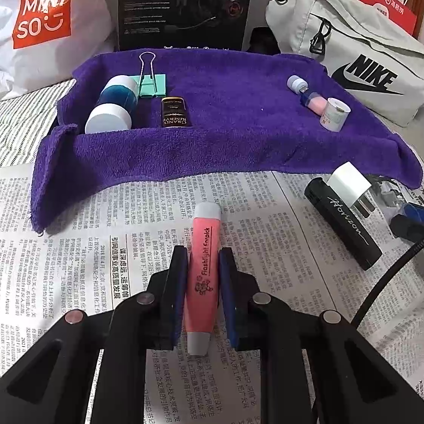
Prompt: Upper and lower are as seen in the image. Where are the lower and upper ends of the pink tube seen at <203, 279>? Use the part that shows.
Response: <199, 355> and <206, 202>

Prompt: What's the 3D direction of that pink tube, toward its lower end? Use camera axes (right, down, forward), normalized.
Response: (-0.03, 0.88, -0.47)

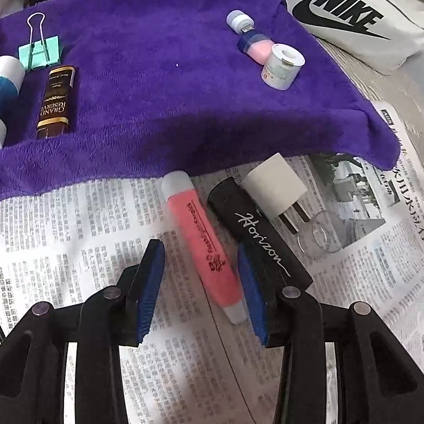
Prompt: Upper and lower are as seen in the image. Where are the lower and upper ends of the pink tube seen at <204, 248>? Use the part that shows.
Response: <241, 322> and <169, 172>

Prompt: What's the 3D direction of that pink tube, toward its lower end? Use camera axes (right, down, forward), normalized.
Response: (0.43, 0.89, -0.14)

